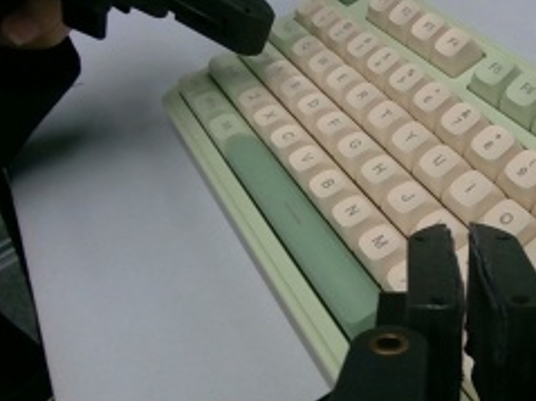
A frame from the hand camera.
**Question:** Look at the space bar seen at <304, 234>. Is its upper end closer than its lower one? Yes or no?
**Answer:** No.

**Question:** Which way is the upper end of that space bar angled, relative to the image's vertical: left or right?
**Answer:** Left.

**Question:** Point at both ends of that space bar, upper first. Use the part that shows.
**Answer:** <231, 138> and <373, 323>

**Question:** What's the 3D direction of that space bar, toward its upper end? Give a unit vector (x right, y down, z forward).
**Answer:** (-0.40, -0.56, 0.72)

